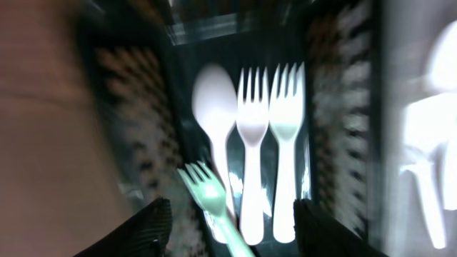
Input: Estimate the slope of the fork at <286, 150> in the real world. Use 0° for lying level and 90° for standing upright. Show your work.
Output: Ends: lower <282, 243>; upper <289, 63>
Axis, upper to lower (right, down, forward): [0.04, 0.96, 0.29]
Up: [-0.04, 0.28, -0.96]
Result: 1 degree.
